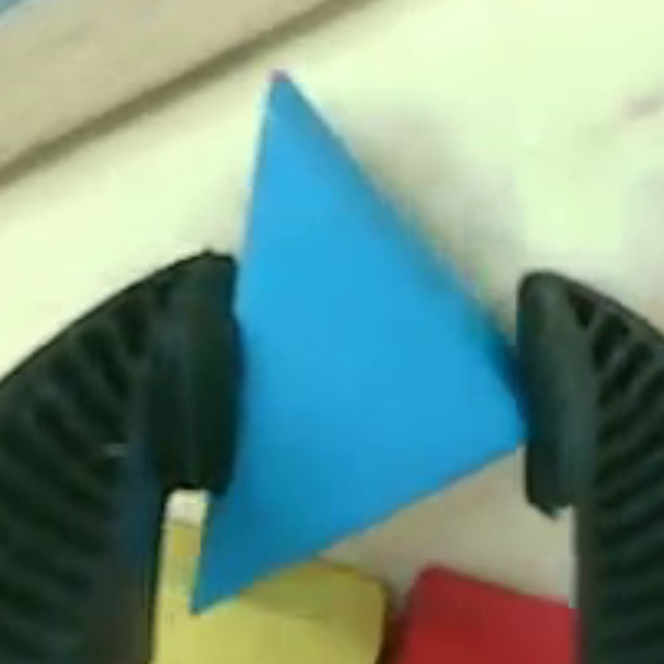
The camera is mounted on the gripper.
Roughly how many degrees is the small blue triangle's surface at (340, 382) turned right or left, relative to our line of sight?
9 degrees left

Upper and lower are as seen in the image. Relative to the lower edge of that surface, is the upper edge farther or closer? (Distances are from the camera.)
Closer

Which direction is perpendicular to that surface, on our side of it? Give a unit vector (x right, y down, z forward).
[-0.15, 0.29, -0.94]

